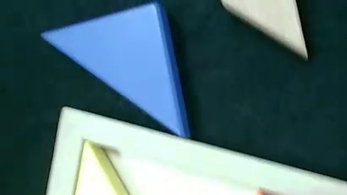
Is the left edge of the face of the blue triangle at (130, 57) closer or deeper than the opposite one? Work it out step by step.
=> Normal (right, down, forward): (-0.37, -0.12, -0.92)
Result: Deeper.
